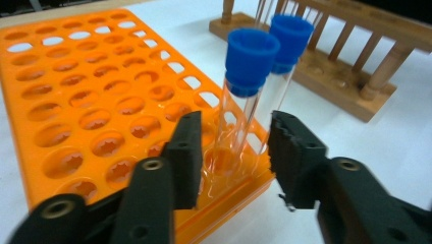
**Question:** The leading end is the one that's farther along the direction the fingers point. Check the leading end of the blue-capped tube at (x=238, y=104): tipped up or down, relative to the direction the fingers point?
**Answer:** down

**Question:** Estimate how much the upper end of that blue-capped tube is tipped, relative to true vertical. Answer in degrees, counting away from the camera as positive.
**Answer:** -5

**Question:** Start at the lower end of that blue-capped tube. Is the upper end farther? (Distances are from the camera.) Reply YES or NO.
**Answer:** NO

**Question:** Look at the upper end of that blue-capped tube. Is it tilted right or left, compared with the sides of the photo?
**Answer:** right

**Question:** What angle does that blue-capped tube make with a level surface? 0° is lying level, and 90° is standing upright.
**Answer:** 85 degrees

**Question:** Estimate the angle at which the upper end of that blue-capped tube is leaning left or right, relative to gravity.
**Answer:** 2 degrees right

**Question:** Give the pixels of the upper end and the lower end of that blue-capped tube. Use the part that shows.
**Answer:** (x=257, y=30) and (x=220, y=174)

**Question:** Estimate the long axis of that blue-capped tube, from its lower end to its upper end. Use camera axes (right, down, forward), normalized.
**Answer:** [0.09, -0.61, -0.79]

